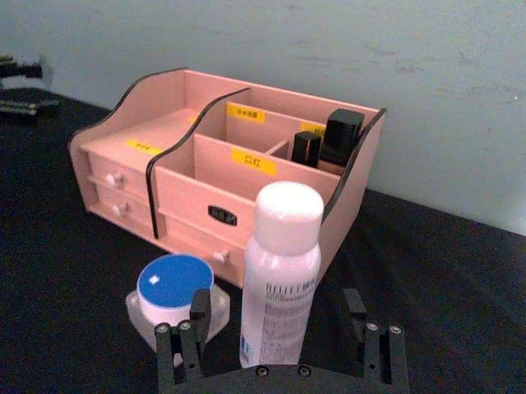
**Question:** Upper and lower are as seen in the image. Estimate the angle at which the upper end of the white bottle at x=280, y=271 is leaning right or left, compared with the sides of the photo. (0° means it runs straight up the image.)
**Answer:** Right by 7 degrees

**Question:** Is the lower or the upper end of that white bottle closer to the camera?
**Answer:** Upper

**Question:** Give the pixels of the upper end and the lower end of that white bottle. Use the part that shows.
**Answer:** x=291, y=182 and x=267, y=372

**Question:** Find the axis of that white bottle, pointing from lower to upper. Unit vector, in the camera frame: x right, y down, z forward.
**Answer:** [0.08, -0.89, -0.45]

